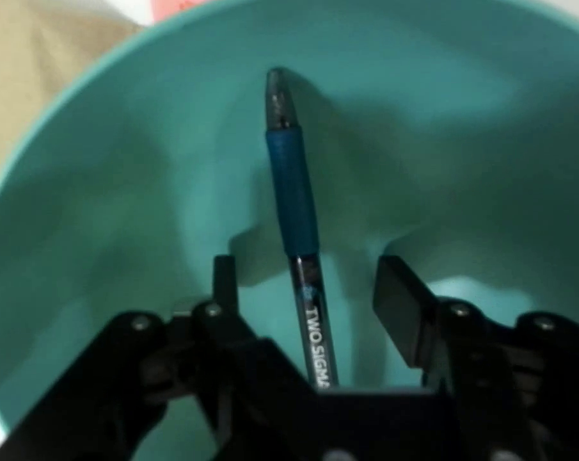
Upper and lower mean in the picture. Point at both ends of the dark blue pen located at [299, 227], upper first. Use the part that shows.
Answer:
[272, 69] and [325, 388]
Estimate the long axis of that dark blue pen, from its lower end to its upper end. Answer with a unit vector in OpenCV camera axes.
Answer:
[-0.16, -0.91, -0.37]
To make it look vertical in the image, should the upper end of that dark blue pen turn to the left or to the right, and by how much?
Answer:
turn it 9 deg to the right
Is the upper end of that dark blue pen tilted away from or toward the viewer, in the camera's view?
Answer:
toward the viewer
